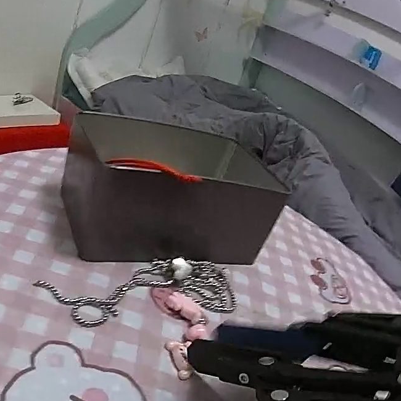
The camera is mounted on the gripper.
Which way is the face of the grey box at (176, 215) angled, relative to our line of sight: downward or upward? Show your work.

Normal (right, down, forward): [0.40, 0.54, -0.74]
Result: down

